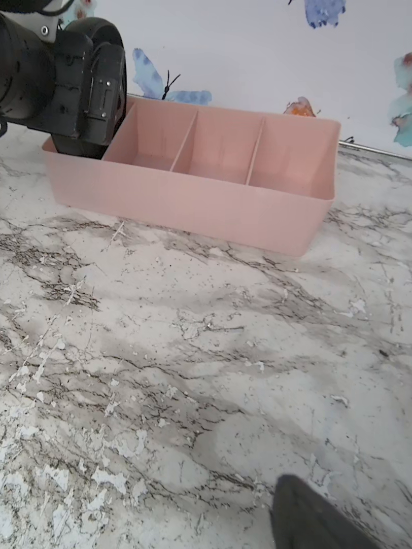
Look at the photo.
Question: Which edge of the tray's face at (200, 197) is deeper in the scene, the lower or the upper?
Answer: the lower edge

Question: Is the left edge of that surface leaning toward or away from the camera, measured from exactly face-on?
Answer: away from the camera

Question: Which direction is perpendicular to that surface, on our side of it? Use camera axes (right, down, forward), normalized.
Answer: [-0.22, 0.76, -0.62]

